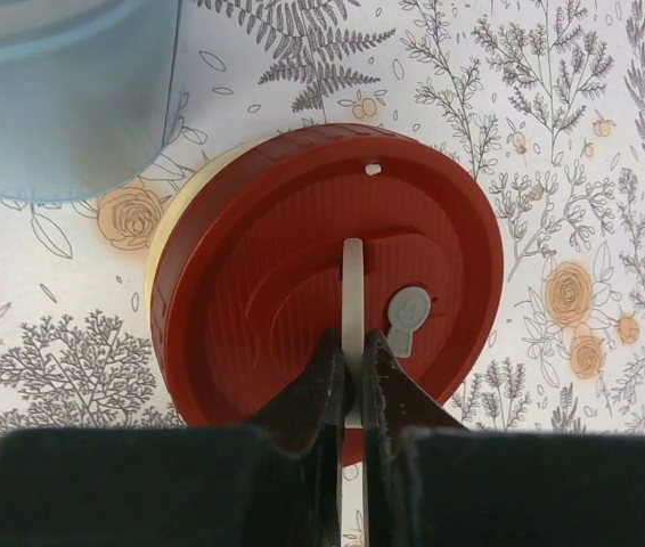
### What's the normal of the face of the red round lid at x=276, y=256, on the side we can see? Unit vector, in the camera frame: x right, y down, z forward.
[0.40, 0.37, -0.84]

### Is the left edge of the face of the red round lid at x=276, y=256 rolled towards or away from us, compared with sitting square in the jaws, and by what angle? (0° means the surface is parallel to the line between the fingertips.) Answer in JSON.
{"direction": "towards", "degrees": 27}

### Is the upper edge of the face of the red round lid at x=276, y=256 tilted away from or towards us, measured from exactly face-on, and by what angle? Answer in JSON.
{"direction": "towards", "degrees": 21}

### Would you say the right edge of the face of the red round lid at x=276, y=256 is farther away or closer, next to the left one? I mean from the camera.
Farther away.

